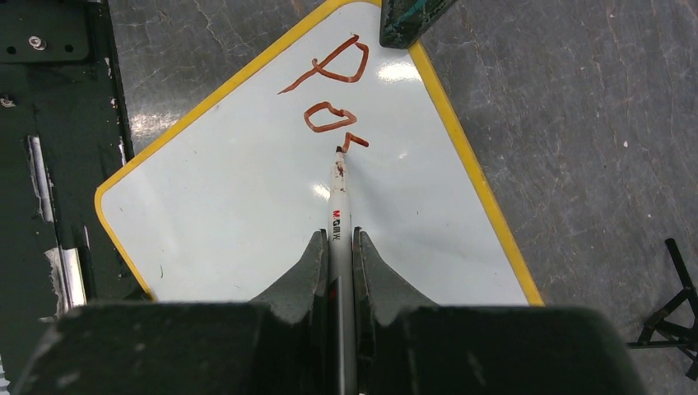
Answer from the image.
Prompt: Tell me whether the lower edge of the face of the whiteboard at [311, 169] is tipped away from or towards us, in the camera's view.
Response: Away

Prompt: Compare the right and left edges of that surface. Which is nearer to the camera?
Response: Right

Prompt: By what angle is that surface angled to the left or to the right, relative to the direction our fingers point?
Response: 24° left

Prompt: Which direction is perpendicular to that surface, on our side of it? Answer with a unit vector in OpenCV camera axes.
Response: [-0.36, 0.35, -0.86]

